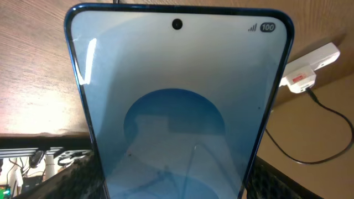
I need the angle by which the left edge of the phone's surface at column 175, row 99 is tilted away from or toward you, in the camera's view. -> 3 deg away.
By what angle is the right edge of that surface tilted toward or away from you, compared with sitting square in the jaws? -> 2 deg toward.
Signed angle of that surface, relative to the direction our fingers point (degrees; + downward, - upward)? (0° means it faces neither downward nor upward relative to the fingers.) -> 1
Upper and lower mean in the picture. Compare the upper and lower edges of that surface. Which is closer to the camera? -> Upper.
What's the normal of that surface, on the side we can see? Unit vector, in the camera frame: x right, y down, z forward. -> x=-0.04, y=0.46, z=-0.89
